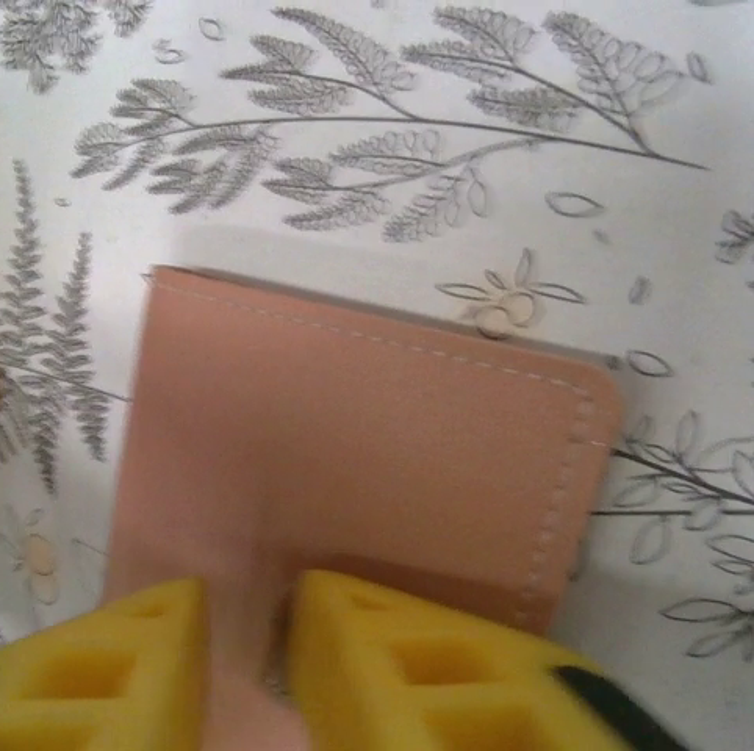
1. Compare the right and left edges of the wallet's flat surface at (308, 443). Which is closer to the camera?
Right
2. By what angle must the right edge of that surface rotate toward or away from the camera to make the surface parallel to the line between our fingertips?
Turn it away from the camera by 31°
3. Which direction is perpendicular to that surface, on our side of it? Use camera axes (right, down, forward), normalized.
x=-0.35, y=0.02, z=-0.94
